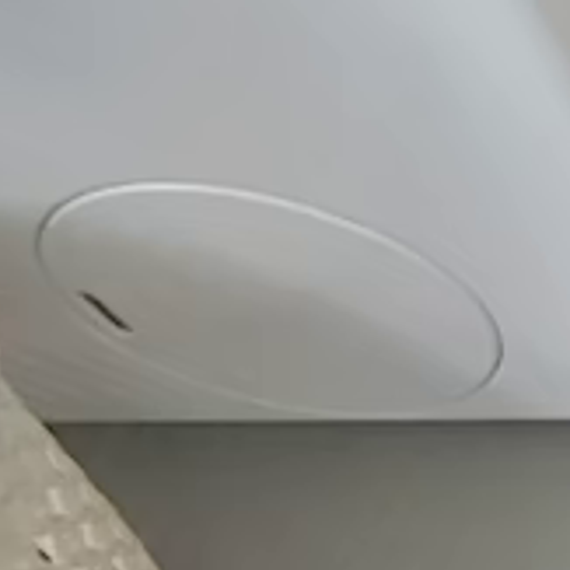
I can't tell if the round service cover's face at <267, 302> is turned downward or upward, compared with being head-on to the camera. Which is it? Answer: Down
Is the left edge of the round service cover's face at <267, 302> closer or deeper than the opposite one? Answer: Deeper
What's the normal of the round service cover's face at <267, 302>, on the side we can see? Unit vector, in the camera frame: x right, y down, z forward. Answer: [-0.29, 0.82, -0.48]
